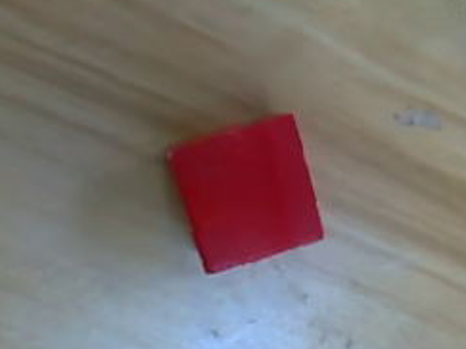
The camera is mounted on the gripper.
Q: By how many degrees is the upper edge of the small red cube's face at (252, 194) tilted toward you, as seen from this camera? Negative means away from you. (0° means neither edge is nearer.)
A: 4
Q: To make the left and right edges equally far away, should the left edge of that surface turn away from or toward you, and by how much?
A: turn it 6 degrees away from me
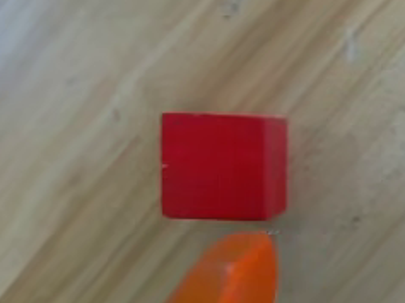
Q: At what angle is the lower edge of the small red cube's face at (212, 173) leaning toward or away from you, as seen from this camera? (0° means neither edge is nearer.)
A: 4 degrees away
